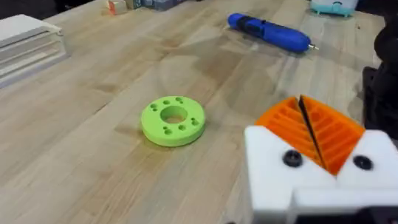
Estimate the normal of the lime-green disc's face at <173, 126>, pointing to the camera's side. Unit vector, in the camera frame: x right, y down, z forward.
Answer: [0.02, -0.73, -0.68]
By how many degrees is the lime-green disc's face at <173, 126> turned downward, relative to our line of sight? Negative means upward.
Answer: -44
